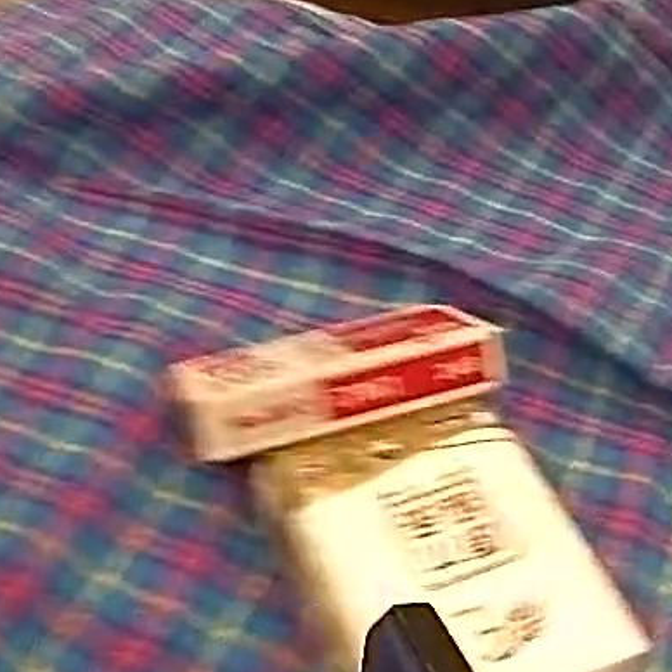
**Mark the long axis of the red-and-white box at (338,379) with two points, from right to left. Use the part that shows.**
(501,335) and (173,422)

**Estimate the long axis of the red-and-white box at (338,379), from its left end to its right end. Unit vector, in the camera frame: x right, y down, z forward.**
[0.95, -0.24, 0.21]

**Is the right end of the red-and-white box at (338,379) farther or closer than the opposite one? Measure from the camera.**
Farther.

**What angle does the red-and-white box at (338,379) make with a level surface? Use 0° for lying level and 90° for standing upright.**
5°.

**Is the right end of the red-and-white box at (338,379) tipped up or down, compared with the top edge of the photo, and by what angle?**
Up by 15°.

